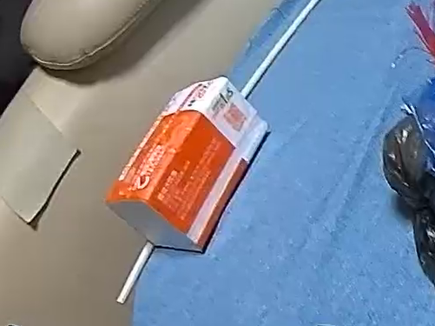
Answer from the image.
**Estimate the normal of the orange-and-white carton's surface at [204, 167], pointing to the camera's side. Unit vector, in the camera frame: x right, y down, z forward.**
(0.57, -0.06, -0.82)

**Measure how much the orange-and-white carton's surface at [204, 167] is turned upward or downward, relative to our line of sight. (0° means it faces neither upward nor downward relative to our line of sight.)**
Up by 4 degrees

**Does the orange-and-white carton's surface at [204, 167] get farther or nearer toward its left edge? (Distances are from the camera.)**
Nearer

